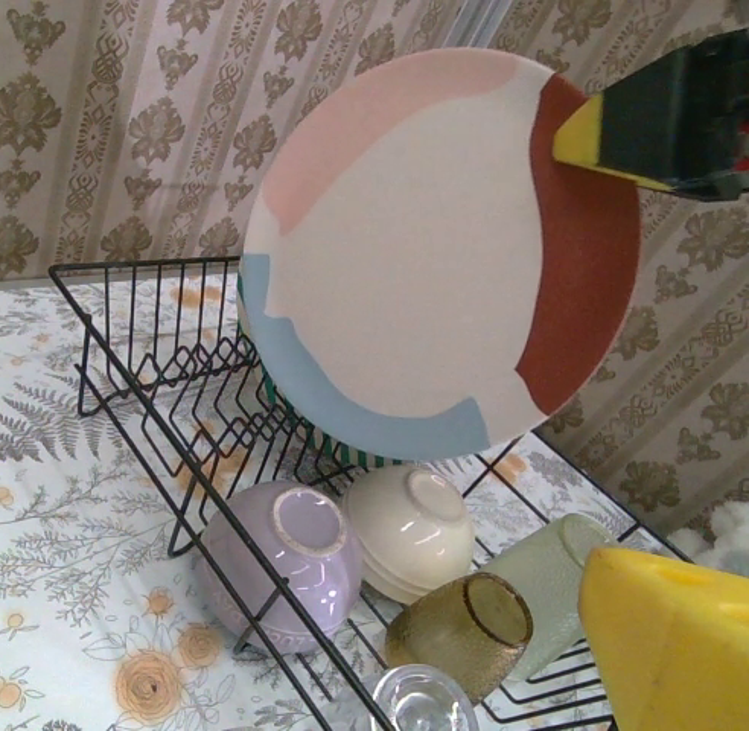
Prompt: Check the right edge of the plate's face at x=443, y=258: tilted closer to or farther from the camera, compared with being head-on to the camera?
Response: Closer to the camera.

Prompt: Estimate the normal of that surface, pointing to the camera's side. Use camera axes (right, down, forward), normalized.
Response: (-0.42, 0.01, -0.91)

